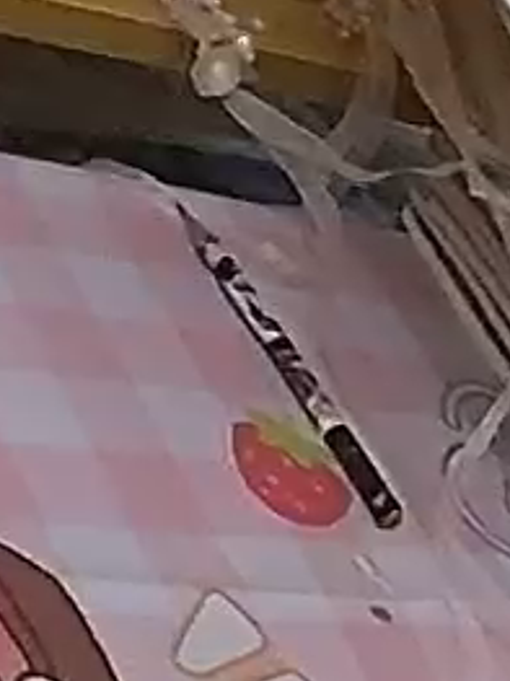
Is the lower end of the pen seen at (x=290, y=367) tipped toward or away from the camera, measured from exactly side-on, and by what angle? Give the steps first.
Ends: lower (x=398, y=529); upper (x=177, y=208)
Axis, upper to lower (right, down, forward): [0.51, 0.67, -0.54]
Result: 32° toward.

